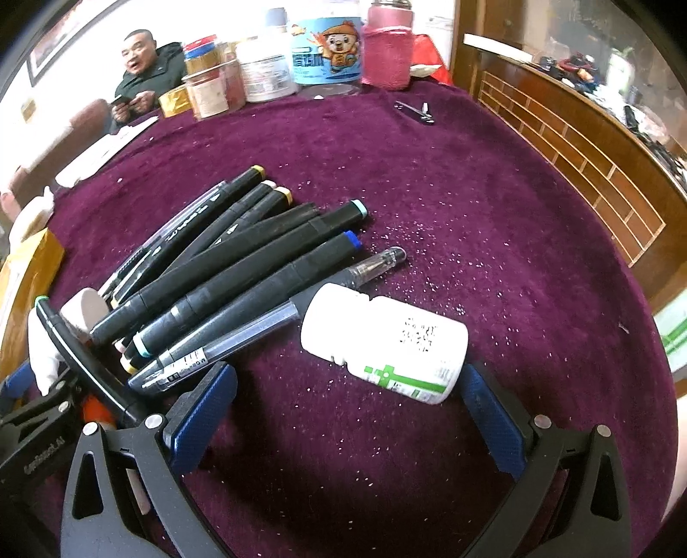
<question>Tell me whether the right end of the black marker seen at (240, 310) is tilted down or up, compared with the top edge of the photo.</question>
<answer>up</answer>
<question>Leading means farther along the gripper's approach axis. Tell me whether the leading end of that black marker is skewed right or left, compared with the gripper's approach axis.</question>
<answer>right</answer>
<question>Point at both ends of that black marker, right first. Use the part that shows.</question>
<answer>(359, 241) and (128, 385)</answer>
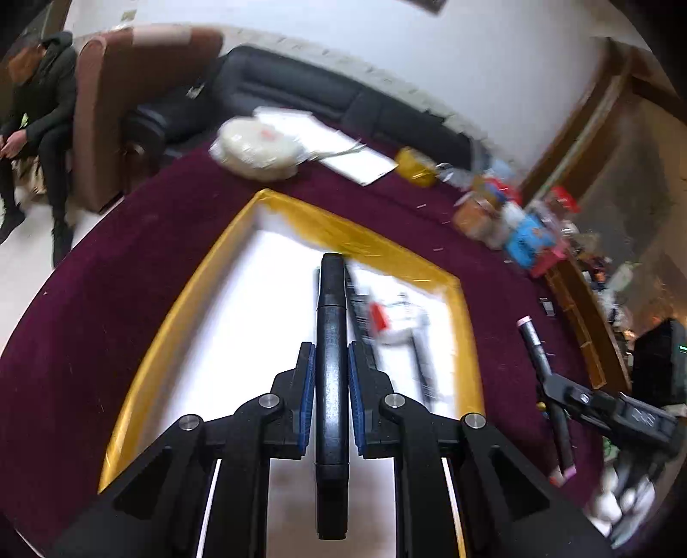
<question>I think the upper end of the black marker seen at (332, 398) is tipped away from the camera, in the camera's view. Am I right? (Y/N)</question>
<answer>Y</answer>
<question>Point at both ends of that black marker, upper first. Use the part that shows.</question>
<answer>(330, 253) and (333, 539)</answer>
